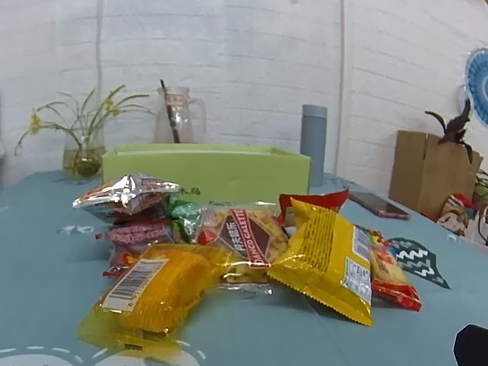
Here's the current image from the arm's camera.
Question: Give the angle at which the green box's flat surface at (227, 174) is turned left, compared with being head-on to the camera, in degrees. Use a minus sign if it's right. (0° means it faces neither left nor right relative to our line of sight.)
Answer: -17

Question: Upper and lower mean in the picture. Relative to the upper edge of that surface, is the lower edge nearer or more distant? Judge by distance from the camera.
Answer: More distant

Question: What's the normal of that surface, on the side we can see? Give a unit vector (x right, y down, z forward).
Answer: (0.33, 0.20, -0.92)

